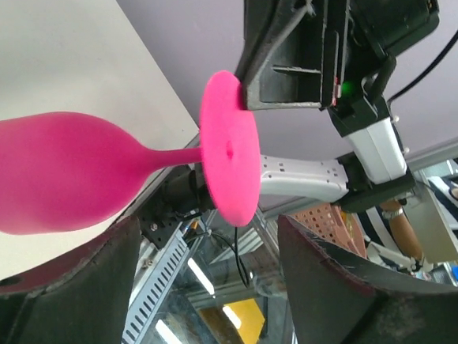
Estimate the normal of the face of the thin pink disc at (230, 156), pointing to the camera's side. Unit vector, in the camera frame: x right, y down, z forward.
x=0.91, y=-0.13, z=-0.39
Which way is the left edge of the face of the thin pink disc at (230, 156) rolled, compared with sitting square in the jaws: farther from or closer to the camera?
Closer to the camera
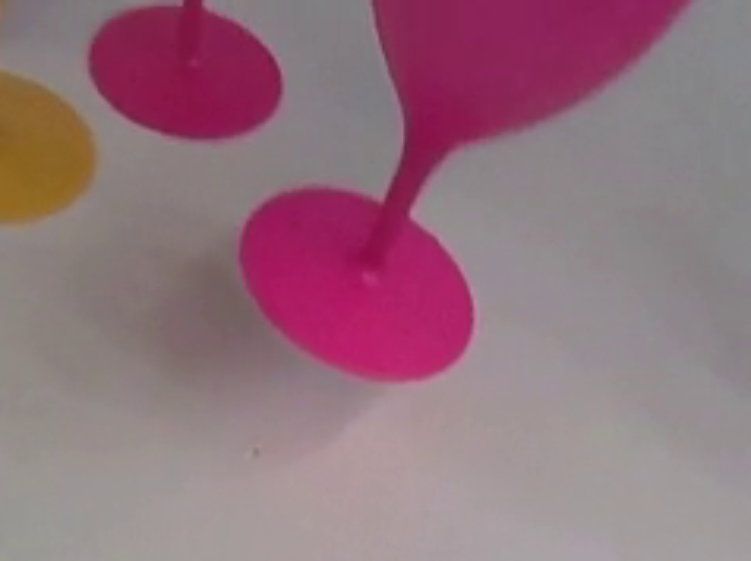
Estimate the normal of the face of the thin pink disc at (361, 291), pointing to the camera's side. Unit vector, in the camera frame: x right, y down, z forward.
x=0.34, y=-0.67, z=-0.66
